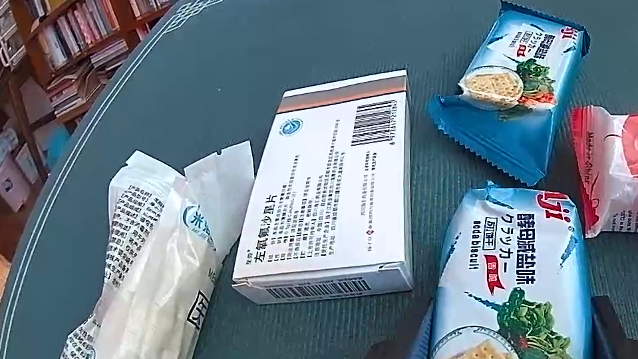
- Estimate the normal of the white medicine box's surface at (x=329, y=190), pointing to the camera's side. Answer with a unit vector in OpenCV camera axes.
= [-0.34, -0.65, -0.68]
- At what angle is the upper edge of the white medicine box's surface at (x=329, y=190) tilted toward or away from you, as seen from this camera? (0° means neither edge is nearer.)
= Away from me by 42°
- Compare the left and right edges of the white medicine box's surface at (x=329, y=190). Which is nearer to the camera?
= The right edge
